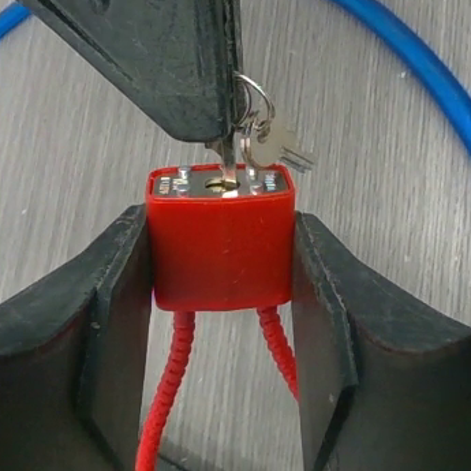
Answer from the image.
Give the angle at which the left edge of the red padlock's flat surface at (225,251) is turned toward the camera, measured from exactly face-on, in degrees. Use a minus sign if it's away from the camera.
3

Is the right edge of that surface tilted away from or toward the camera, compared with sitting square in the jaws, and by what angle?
3° away from the camera.

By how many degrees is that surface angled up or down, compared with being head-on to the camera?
30° down.

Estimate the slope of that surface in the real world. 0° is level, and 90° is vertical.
48°.

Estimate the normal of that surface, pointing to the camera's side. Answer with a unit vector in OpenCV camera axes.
[0.06, 0.47, -0.88]

